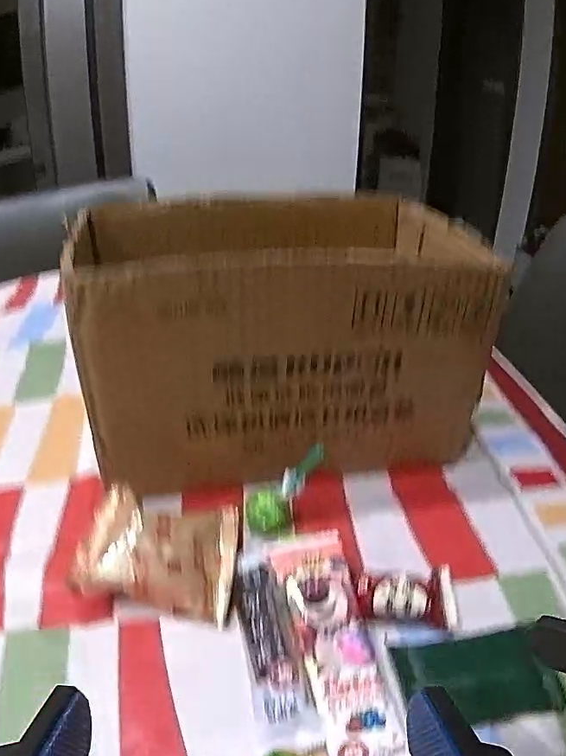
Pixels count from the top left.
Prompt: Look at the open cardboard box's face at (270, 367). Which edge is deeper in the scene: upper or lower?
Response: lower

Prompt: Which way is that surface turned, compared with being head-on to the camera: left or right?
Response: right

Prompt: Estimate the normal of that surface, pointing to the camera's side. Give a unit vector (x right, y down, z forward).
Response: x=0.21, y=0.54, z=-0.81

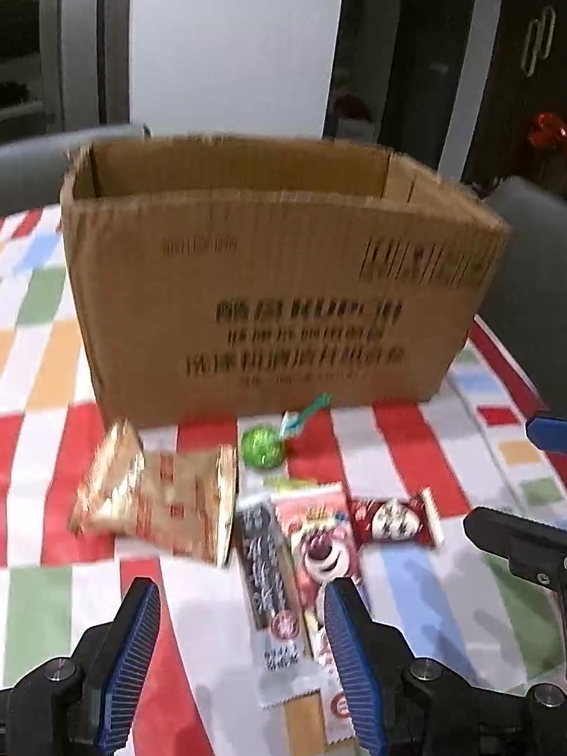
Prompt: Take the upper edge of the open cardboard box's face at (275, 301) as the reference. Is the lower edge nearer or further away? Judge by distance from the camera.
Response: further away

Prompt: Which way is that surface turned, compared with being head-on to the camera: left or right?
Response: right

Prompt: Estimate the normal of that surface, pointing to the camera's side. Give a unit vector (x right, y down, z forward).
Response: x=0.25, y=0.69, z=-0.67

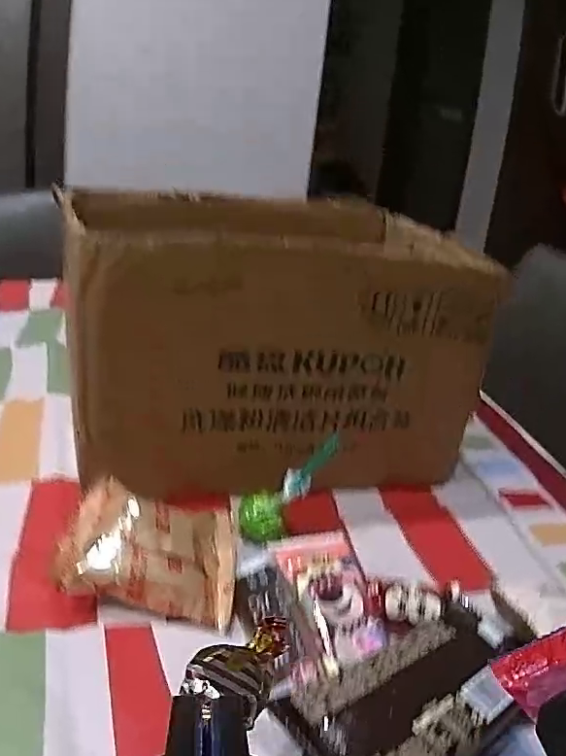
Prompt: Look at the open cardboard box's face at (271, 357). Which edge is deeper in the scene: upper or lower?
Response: lower

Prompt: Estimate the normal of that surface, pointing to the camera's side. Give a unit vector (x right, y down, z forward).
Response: x=0.31, y=0.46, z=-0.83

